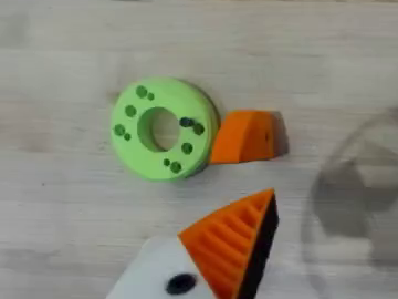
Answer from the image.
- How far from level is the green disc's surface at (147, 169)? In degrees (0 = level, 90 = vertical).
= 0 degrees
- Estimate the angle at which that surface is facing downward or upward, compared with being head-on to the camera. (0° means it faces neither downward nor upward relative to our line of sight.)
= 4 degrees downward
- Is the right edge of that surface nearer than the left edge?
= yes
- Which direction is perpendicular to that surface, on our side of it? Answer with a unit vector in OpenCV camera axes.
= [-0.42, 0.02, -0.91]
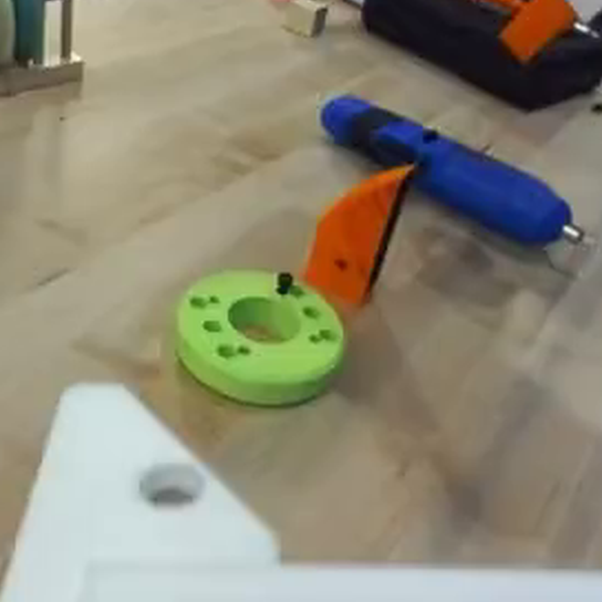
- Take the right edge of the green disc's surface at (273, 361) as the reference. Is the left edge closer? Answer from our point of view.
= yes
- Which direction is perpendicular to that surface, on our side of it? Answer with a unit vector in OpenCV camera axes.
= [0.21, -0.77, -0.60]
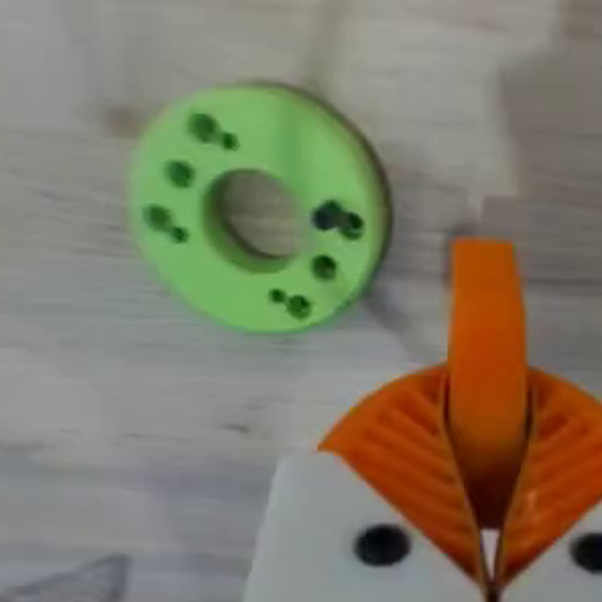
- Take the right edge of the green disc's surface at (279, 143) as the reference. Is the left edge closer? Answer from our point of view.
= no
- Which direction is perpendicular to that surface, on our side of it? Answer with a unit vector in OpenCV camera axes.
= [-0.25, 0.38, -0.89]
